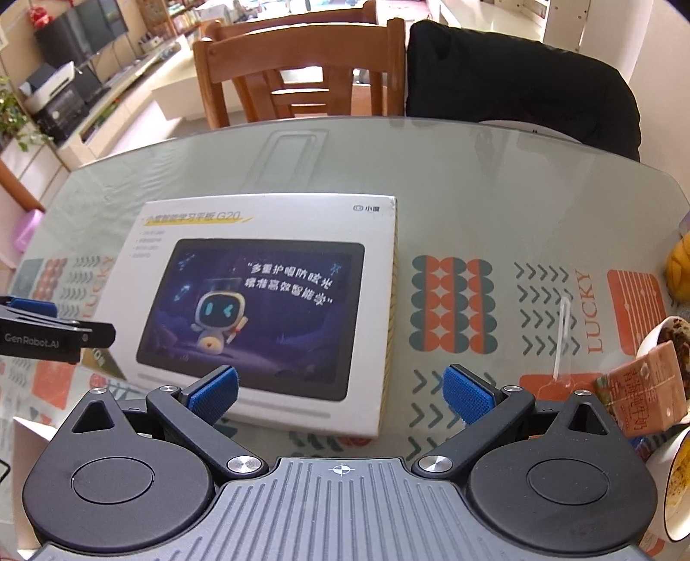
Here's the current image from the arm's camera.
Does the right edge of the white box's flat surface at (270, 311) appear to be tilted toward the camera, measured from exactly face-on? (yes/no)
Yes

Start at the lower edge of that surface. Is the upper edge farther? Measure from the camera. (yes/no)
Yes

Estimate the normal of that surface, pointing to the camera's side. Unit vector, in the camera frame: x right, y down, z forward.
(-0.08, -0.48, -0.87)

